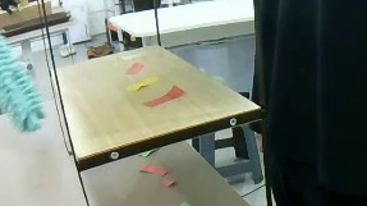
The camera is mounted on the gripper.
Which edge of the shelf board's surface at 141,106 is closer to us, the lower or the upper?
Lower
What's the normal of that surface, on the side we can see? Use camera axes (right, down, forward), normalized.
[-0.13, -0.93, -0.34]
